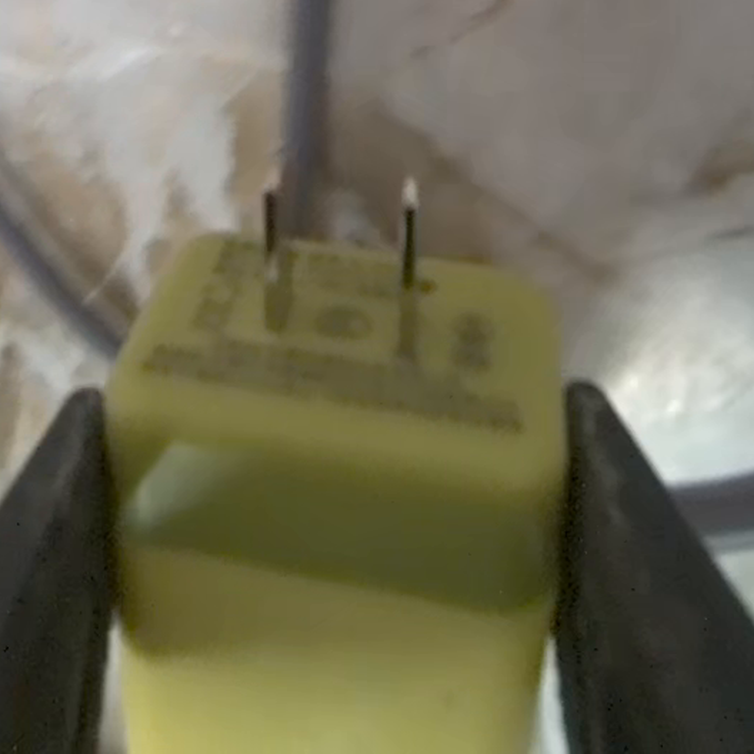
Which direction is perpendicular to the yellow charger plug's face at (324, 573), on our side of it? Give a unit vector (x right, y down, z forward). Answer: (-0.07, 0.66, -0.75)
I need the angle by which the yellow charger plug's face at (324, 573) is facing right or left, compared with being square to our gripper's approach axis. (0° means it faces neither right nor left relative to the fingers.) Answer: Left by 6 degrees
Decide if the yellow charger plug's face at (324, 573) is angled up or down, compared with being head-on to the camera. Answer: Down
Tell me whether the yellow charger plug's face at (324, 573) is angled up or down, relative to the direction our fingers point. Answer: Up
